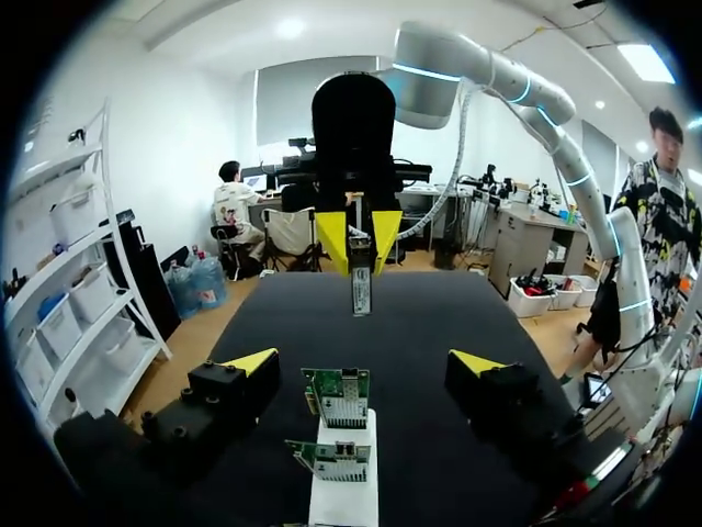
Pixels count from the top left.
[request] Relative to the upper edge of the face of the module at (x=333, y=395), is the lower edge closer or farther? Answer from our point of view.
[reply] farther
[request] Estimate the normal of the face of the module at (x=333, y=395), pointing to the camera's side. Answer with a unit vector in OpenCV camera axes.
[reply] [-0.01, 0.35, -0.94]
